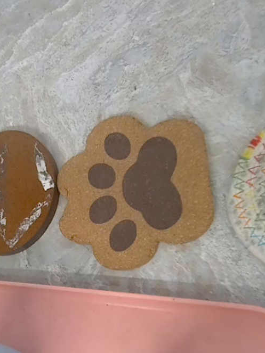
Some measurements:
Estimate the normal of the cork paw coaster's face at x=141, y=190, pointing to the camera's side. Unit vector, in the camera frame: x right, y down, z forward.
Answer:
[-0.29, -0.33, -0.90]
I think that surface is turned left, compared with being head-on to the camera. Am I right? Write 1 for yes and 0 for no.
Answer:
1
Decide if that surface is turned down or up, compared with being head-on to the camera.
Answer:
Up.
